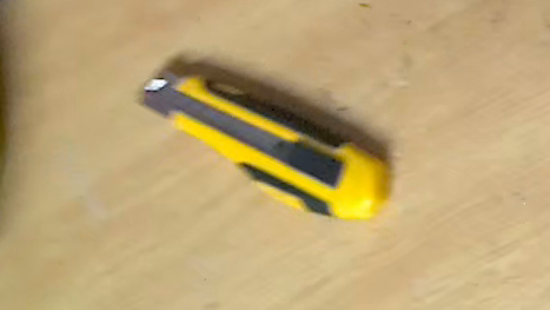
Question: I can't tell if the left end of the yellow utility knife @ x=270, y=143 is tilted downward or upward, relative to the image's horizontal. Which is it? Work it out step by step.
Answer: Ends: left x=151, y=77; right x=383, y=206
Result: Up

